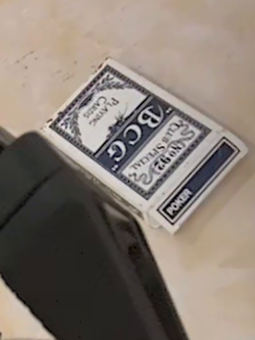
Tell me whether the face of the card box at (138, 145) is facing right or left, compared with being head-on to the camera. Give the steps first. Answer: Normal (right, down, forward): [-0.19, -0.49, -0.85]
Result: left
